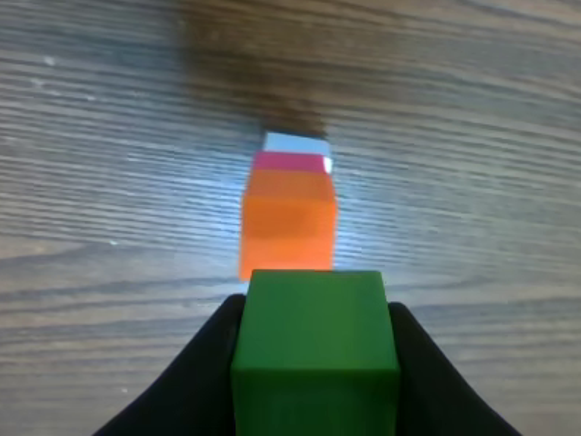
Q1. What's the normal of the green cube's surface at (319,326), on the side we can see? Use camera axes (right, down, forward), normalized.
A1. [0.00, -0.80, -0.60]

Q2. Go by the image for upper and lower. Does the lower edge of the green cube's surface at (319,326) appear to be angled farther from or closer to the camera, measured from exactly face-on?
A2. Closer to the camera.

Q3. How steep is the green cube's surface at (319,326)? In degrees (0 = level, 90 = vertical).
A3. 77°.

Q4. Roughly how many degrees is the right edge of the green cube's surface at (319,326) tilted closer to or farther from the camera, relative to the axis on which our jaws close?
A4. Farther from the camera by 1°.

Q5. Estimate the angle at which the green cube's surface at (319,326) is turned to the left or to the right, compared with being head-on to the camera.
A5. To the right by 3°.

